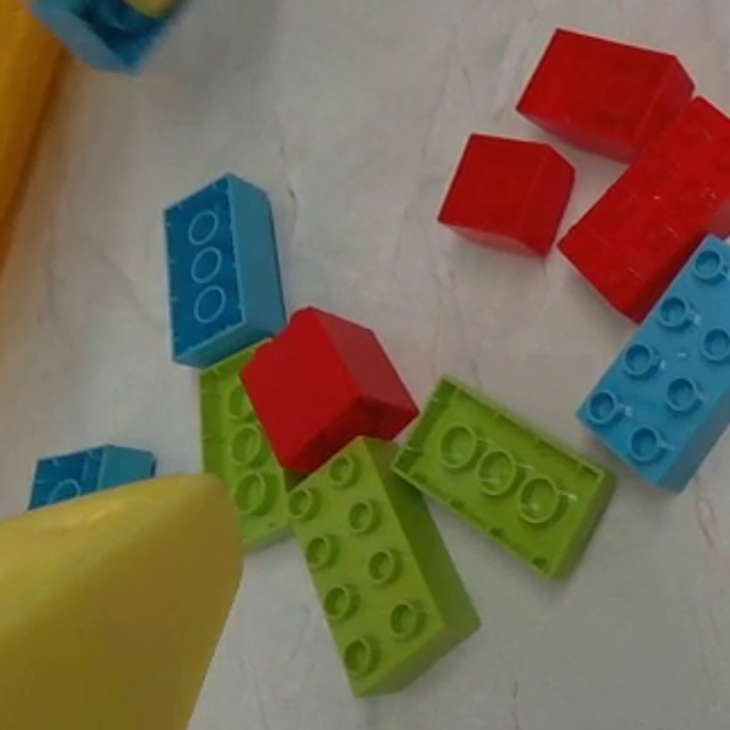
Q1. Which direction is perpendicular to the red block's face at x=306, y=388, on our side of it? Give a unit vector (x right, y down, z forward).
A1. (-0.61, -0.23, -0.76)

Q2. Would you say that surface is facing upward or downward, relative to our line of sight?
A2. Upward

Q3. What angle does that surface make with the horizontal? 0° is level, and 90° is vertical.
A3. 1°

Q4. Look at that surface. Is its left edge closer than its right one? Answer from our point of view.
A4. No

